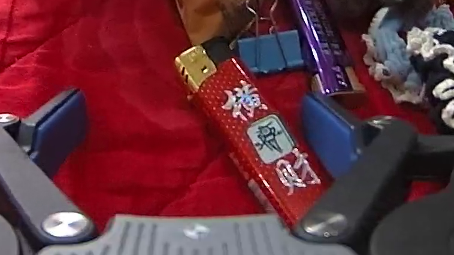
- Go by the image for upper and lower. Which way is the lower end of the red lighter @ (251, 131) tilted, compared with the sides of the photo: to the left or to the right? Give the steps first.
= Ends: lower (308, 215); upper (194, 45)
Result: Right.
